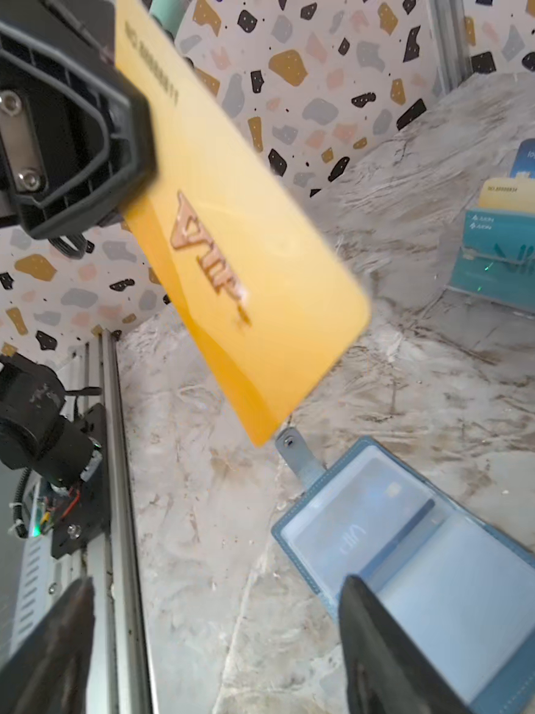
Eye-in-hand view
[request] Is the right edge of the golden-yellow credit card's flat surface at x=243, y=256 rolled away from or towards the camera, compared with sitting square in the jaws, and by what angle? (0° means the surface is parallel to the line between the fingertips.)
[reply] 58 degrees towards the camera
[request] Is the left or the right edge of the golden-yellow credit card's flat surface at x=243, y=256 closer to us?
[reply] the right edge
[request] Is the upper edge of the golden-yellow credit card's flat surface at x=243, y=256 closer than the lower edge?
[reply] yes
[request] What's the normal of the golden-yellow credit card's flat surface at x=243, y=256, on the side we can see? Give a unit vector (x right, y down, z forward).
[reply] x=-0.78, y=0.29, z=-0.55
